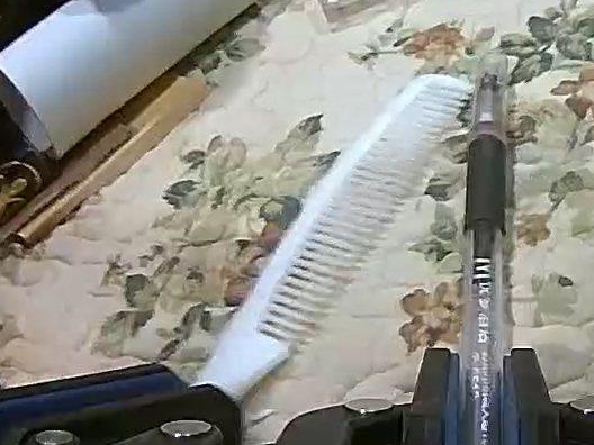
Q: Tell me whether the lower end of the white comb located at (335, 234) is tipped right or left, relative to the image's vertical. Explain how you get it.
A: Ends: lower (218, 399); upper (454, 70)
Result: Left.
